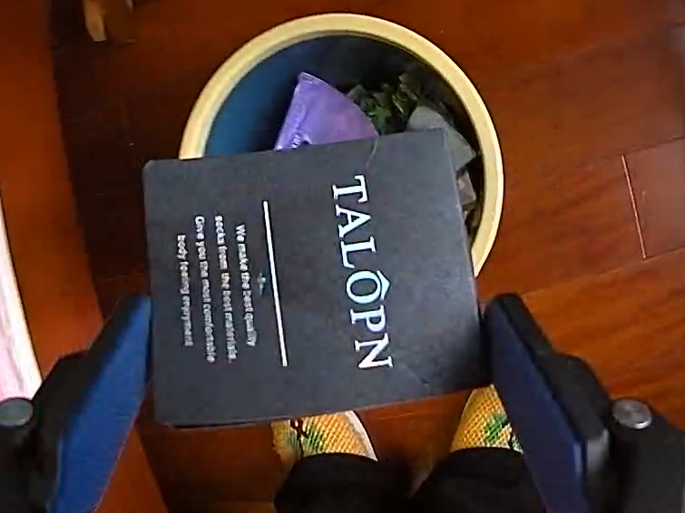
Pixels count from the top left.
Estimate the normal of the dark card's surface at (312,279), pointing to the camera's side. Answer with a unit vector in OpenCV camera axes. x=0.04, y=-0.16, z=-0.99
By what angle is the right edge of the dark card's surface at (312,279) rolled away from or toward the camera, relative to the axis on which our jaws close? 0°
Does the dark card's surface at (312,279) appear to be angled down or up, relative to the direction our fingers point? Up
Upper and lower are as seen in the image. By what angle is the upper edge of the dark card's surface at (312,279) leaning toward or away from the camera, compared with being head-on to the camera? Away by 7°
